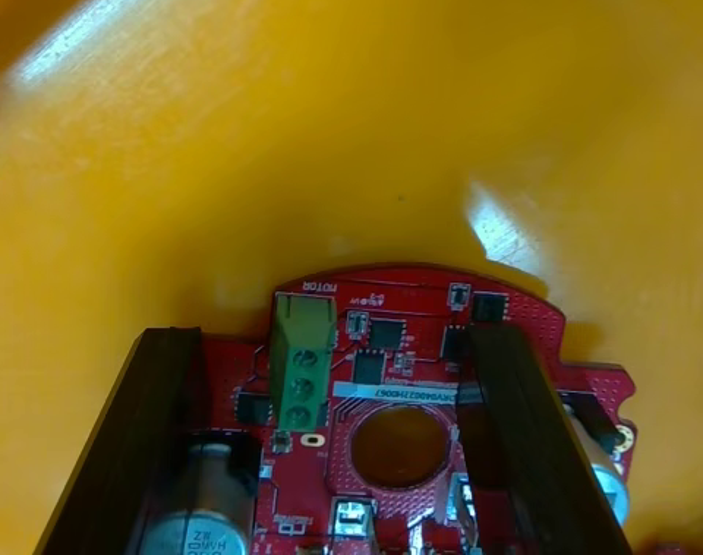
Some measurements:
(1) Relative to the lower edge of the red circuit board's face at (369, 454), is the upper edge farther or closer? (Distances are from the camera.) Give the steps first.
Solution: Normal (right, down, forward): [0.09, 0.45, -0.89]
Result: Closer.
